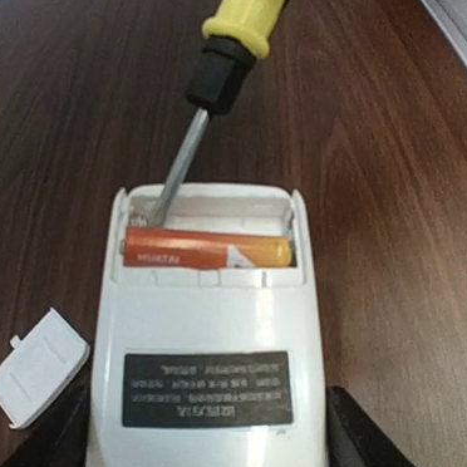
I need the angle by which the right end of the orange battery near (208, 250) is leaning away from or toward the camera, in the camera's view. 0 deg.
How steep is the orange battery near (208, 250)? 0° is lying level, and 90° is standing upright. 17 deg.
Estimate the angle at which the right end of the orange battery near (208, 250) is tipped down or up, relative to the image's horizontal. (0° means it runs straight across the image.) Down by 4 deg.
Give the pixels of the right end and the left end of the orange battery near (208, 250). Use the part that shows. (292, 255) and (124, 244)
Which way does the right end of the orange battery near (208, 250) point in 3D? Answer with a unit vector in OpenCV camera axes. [1.00, 0.06, 0.06]
